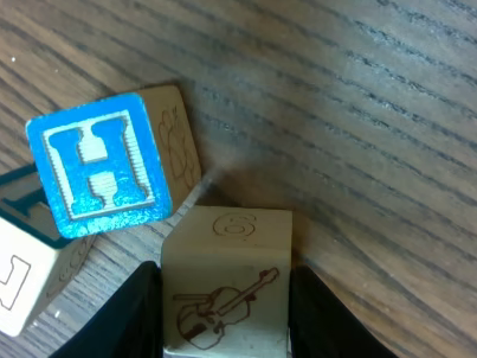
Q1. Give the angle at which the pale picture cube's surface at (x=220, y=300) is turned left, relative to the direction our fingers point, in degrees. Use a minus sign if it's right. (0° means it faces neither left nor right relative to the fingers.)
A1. 3

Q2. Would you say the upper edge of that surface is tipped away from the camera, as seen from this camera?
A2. no

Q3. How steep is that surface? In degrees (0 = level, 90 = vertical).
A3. 6 degrees

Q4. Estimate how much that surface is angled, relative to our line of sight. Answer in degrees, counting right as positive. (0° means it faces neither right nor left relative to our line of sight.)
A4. -6

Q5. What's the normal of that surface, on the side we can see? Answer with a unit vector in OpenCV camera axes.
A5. x=-0.05, y=0.20, z=-0.98

